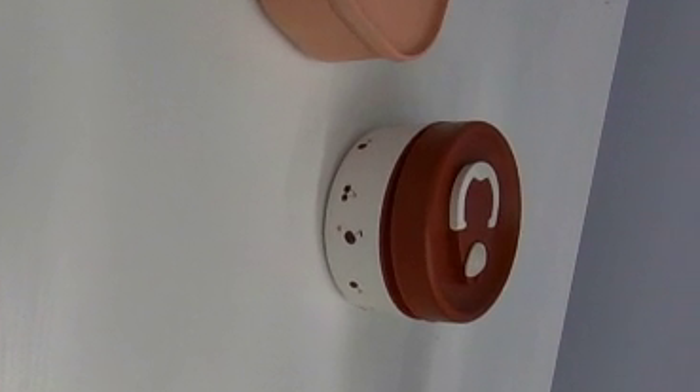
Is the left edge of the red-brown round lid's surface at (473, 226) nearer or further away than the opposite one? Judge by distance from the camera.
nearer
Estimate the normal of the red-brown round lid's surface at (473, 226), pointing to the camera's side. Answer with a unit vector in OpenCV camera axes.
(0.81, -0.02, -0.59)
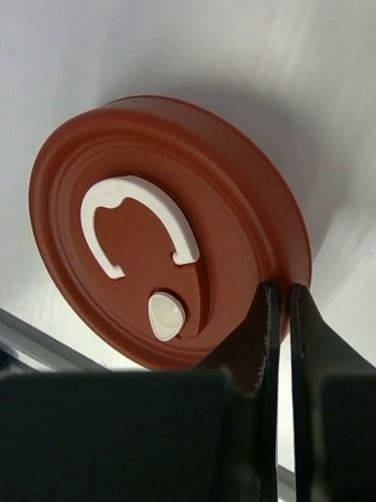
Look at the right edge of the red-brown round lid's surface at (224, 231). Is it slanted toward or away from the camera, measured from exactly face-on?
toward the camera
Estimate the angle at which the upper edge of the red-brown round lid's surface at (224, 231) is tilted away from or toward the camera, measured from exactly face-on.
toward the camera by 28 deg
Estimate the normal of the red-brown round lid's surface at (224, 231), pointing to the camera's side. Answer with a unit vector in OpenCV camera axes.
(-0.52, 0.45, -0.72)
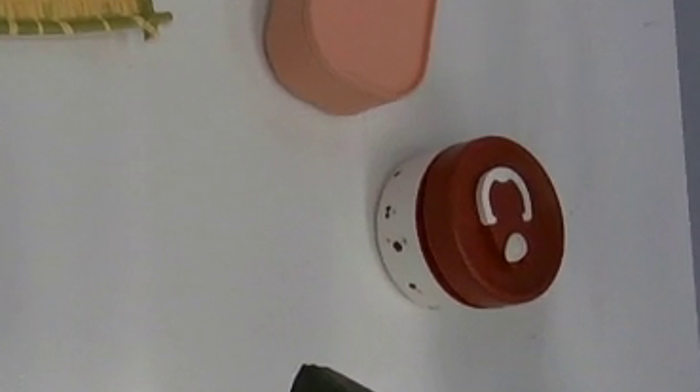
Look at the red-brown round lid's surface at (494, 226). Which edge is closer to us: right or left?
the left edge
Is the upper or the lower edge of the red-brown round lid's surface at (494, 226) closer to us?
the lower edge
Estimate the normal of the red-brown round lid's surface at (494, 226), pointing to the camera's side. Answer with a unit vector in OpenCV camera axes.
(0.66, -0.24, -0.72)
